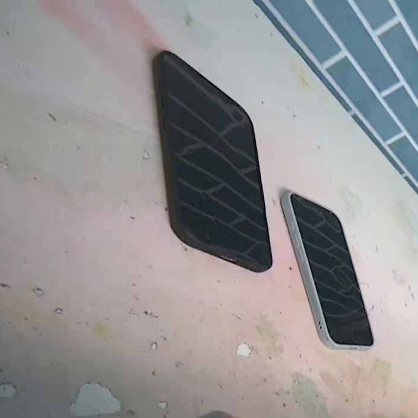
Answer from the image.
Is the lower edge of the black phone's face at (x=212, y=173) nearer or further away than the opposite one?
Nearer.

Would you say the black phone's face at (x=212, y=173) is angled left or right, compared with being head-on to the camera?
Right.

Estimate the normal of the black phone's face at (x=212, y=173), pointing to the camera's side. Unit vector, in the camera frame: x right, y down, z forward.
(0.62, -0.43, -0.66)

